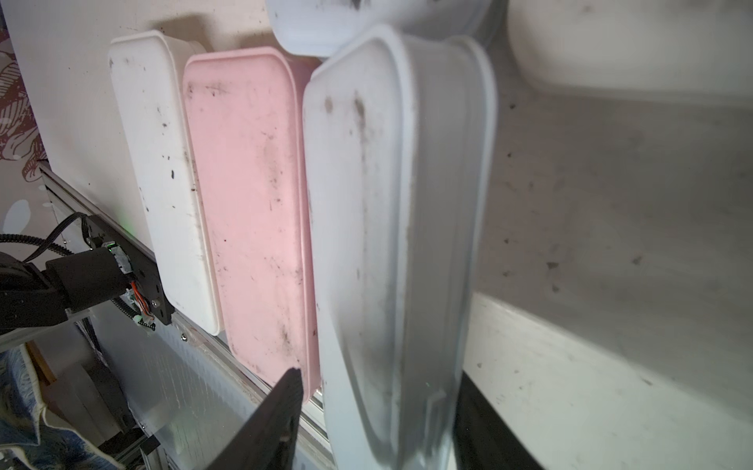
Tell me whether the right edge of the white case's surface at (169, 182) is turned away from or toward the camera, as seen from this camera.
toward the camera
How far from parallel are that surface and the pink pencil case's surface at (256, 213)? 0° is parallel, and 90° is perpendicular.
0 degrees
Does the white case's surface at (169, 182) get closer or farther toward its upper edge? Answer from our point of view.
closer
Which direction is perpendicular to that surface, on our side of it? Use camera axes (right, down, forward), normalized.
(-0.48, 0.30, -0.82)
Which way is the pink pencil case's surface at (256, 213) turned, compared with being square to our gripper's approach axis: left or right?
left
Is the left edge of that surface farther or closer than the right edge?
farther
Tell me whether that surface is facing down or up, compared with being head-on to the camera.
down
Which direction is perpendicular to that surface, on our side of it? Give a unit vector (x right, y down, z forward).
(-0.48, 0.30, -0.83)
